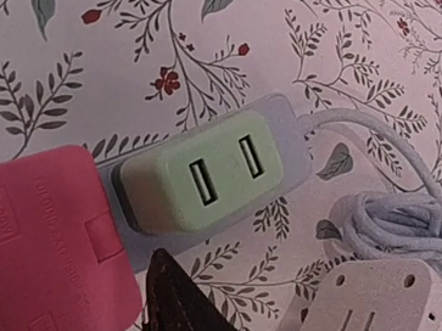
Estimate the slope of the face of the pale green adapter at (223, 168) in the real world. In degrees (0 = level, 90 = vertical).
2°
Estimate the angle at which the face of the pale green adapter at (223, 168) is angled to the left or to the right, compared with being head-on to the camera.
31° right
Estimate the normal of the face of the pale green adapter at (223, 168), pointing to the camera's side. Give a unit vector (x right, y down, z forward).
[0.50, -0.12, -0.86]
